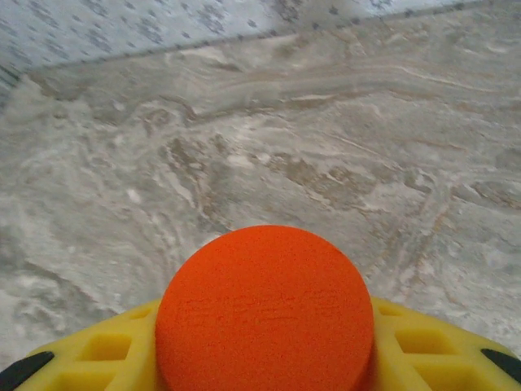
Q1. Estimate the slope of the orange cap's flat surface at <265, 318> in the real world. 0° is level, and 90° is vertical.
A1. 22°

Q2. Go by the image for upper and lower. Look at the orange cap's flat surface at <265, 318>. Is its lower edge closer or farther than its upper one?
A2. Closer

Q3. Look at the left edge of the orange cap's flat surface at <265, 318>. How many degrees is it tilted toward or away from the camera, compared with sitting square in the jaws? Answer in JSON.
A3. {"direction": "away", "degrees": 4}

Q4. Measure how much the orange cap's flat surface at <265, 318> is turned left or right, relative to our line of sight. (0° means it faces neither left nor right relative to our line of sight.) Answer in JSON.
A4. {"direction": "left", "degrees": 4}

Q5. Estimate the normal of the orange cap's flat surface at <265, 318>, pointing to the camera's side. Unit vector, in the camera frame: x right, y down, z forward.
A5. x=-0.09, y=-0.64, z=-0.76

